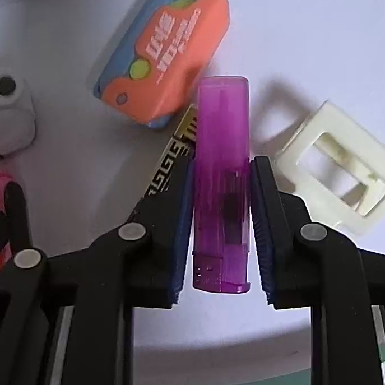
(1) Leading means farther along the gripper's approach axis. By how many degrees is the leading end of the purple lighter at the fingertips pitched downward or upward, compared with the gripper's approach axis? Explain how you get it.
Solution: Ends: upper column 222, row 76; lower column 221, row 293
Axis, lower to upper (right, down, forward): (0.01, -1.00, -0.05)
Fingers: (0.06, -0.56, 0.83)
Result: 59° up.
